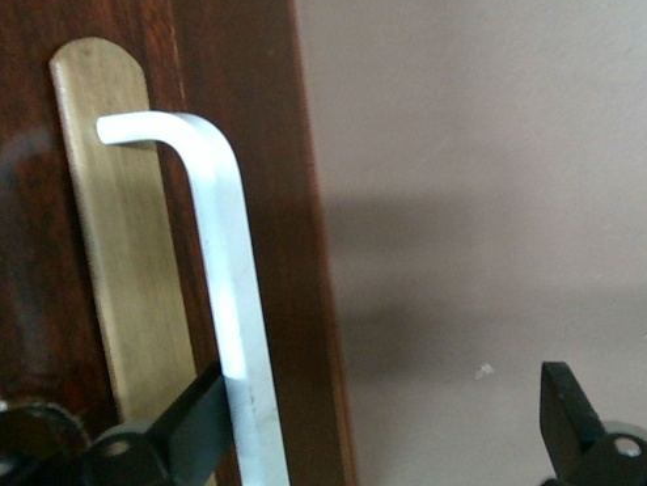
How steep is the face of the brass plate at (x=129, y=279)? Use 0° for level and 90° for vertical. 90 deg
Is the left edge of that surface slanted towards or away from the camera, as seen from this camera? towards
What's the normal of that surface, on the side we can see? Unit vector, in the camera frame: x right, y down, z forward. x=0.90, y=-0.06, z=-0.44
